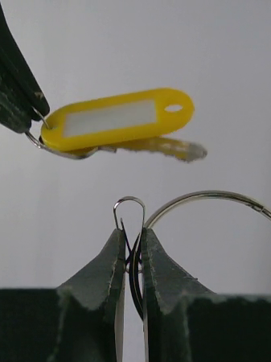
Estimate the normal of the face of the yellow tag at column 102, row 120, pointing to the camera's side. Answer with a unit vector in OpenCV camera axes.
[-0.24, -0.54, -0.81]
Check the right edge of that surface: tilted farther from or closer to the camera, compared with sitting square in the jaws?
closer
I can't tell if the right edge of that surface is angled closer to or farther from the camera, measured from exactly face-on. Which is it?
closer
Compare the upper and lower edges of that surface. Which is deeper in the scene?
upper
